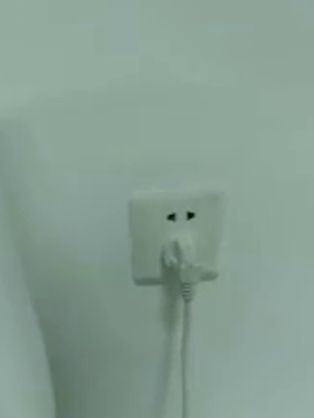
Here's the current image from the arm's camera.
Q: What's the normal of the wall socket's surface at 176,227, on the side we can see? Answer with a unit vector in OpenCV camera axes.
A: [0.29, 0.21, -0.93]
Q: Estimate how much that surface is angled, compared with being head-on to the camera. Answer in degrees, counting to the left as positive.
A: -21
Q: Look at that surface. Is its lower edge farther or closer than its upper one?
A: Farther.
